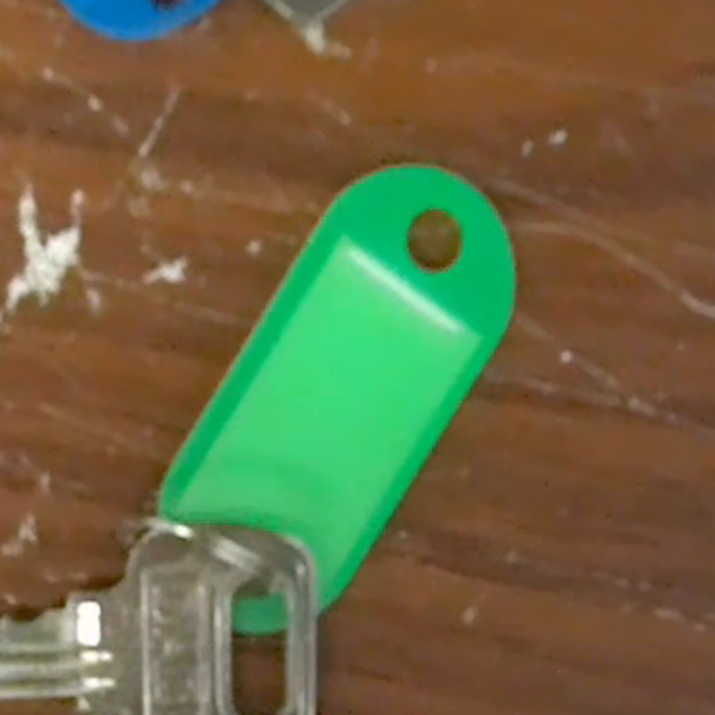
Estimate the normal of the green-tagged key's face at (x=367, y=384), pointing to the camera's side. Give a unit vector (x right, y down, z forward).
(0.17, -0.22, -0.96)
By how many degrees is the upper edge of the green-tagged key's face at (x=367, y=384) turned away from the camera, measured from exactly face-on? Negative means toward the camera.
12
